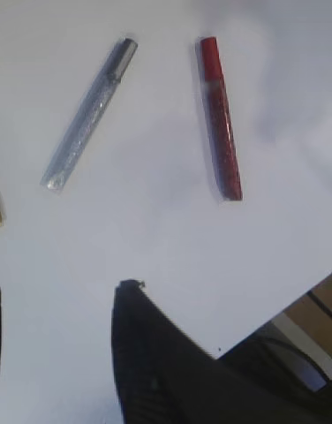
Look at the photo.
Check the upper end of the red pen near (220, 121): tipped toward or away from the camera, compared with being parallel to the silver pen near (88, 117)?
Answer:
toward
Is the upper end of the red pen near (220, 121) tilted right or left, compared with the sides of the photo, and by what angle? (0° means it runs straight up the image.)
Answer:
left by 9°
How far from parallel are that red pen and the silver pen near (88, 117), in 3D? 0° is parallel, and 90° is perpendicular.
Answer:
39°
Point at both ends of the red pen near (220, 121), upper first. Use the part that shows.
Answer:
(207, 38) and (232, 201)
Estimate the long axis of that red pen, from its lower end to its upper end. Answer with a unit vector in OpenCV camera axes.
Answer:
[-0.15, -0.98, -0.16]
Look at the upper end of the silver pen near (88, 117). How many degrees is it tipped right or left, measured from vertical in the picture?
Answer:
right by 28°
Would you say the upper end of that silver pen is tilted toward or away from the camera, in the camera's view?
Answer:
away
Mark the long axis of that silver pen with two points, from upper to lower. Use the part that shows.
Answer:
(130, 38) and (50, 189)
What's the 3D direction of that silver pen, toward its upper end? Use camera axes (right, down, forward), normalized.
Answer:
[0.46, -0.88, 0.10]
